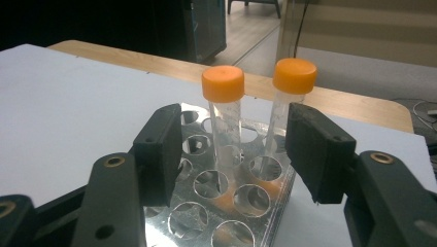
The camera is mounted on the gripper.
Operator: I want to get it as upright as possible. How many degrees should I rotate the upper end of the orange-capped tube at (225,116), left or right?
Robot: Turn it right by 1°
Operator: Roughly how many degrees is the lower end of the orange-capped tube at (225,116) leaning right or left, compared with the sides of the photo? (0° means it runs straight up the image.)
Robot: Right by 3°
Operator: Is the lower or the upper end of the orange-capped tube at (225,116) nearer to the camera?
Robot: Upper
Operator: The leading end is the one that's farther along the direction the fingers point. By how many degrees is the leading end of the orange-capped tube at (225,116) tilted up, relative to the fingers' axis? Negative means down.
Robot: -68
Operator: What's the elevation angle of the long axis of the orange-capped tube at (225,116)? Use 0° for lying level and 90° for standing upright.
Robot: 89°
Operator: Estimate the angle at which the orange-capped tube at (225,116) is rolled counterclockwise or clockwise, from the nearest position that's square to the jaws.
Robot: Counterclockwise by 4°
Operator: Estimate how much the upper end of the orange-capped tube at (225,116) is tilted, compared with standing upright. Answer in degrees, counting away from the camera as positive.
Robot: 0
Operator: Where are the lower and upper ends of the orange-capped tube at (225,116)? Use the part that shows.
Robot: (227,166) and (222,65)
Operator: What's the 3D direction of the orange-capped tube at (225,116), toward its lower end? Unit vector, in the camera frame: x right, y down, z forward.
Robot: [0.06, 0.76, 0.64]
